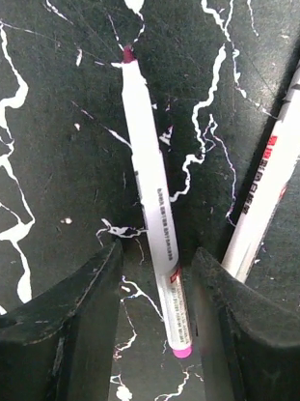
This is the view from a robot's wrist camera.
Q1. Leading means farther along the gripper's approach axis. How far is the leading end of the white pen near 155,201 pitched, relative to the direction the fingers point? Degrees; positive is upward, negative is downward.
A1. 69

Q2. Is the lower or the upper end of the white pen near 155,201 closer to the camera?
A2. Upper

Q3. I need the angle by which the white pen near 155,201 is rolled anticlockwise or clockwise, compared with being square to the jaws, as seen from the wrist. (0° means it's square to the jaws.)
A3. Anticlockwise by 9°

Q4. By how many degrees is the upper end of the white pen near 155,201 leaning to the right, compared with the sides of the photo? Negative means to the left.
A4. -10

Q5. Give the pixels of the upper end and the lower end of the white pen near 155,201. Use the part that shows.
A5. 126,44 and 184,357

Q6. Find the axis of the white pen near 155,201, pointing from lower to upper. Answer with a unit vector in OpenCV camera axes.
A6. x=-0.17, y=-0.87, z=-0.47

